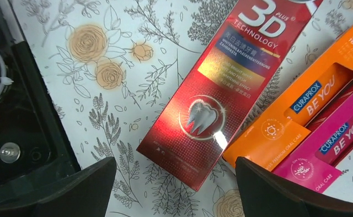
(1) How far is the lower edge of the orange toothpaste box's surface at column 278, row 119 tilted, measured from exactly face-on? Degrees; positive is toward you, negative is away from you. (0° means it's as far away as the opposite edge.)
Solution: 10
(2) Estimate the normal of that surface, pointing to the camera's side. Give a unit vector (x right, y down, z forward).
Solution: x=-0.05, y=-0.22, z=-0.97
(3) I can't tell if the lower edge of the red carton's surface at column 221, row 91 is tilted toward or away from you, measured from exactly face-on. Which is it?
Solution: Toward me.
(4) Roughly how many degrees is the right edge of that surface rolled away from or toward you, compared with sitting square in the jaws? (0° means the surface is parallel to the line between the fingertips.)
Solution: 2 deg toward me.
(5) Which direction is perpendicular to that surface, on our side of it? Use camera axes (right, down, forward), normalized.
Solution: x=-0.04, y=-0.21, z=-0.98
